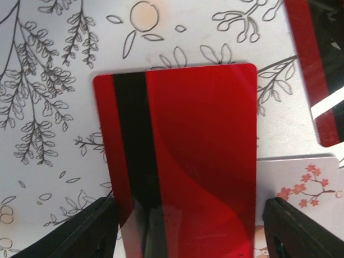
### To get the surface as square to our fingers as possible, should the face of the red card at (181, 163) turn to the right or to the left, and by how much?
turn it 2° to the left

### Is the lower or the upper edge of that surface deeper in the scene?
the lower edge

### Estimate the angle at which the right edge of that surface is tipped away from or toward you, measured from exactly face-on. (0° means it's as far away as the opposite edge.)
0°

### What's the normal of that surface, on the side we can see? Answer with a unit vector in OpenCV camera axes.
(-0.04, 0.31, -0.95)

